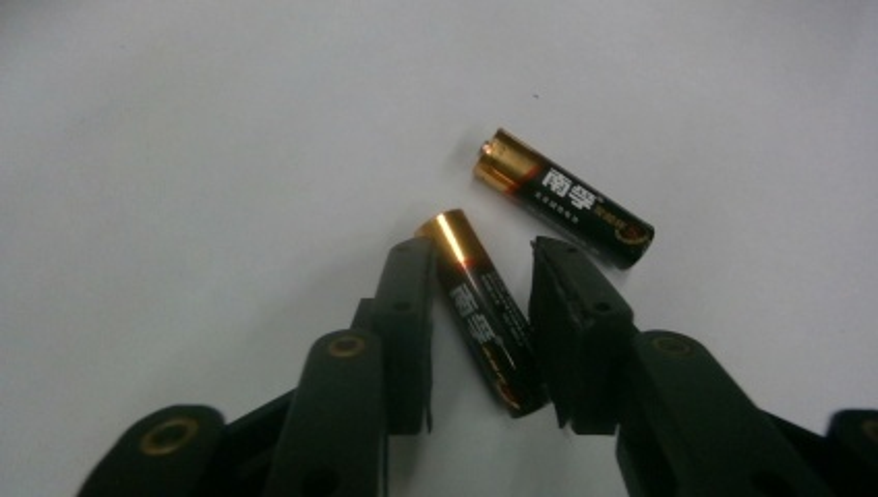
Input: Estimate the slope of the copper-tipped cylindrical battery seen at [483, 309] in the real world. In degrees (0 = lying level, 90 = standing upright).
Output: 2°
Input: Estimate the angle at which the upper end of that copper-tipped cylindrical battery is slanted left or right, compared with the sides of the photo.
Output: 24° left
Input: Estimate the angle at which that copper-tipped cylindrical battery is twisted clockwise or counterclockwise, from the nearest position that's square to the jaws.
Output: 28° counterclockwise
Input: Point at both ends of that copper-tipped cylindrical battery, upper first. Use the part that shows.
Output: [440, 214] and [530, 412]
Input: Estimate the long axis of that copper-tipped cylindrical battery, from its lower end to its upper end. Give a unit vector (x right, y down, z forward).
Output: (-0.39, -0.89, 0.24)
